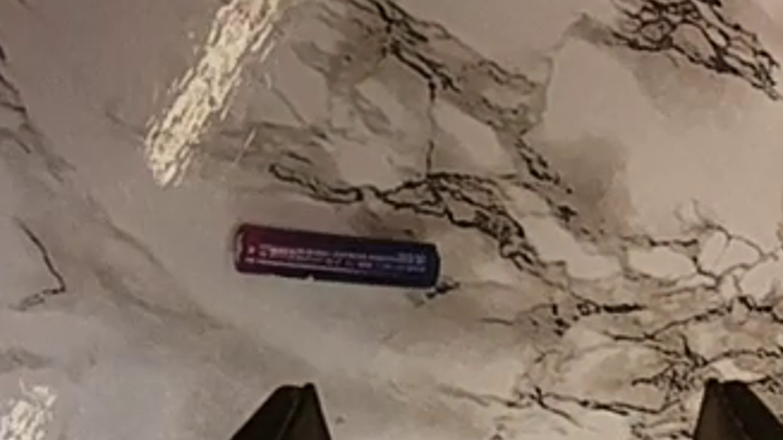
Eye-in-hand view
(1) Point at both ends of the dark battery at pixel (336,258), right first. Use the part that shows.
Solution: (440,268) and (232,246)
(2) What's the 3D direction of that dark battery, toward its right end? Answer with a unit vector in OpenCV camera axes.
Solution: x=0.95, y=0.10, z=0.31
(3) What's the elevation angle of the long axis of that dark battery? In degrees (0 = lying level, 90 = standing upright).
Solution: 3°
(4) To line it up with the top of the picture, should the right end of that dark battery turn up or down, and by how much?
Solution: Turn it up by 6°
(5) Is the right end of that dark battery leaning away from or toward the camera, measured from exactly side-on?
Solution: Away from the camera
